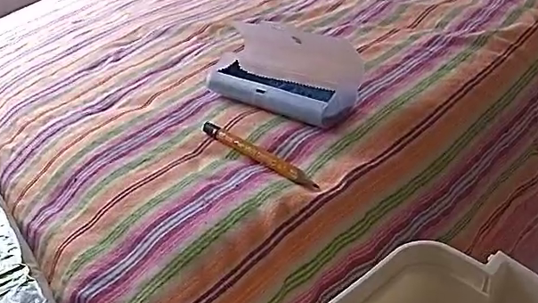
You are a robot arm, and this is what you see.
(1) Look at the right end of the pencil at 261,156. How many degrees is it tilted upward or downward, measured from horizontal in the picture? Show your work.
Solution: Ends: right 319,187; left 203,126
Result: down by 28 deg
